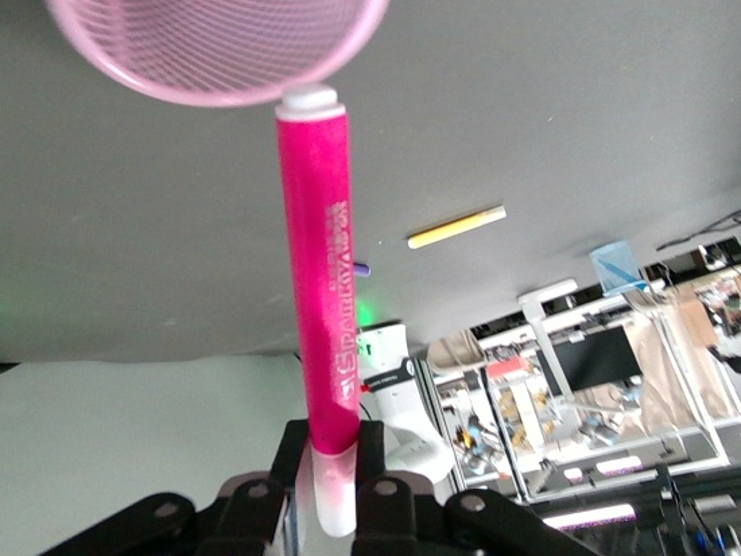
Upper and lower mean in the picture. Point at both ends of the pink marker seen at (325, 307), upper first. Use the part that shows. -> (314, 86) and (337, 536)
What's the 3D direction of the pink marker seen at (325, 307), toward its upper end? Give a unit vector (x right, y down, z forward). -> x=0.00, y=-0.88, z=-0.48
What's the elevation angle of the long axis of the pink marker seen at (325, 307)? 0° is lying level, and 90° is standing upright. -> 43°
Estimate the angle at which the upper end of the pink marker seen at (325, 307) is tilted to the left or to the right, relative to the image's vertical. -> 3° to the left
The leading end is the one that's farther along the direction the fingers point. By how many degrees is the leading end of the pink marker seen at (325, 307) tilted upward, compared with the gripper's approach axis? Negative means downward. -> -66
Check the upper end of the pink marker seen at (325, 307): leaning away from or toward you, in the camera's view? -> Toward me
